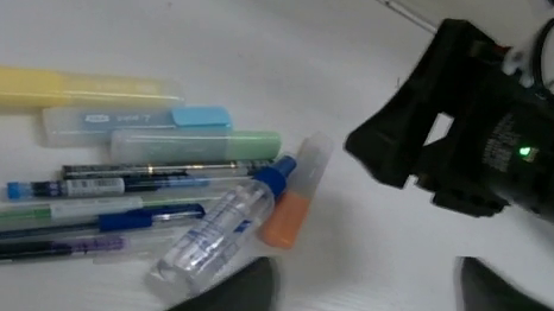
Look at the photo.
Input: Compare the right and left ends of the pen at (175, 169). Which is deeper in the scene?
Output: right
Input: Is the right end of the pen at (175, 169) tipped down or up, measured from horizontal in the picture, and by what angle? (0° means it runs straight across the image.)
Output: 2 degrees up
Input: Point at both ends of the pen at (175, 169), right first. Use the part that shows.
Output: (271, 166) and (61, 173)
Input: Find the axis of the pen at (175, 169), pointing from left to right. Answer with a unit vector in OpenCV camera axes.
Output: (0.86, -0.02, 0.52)
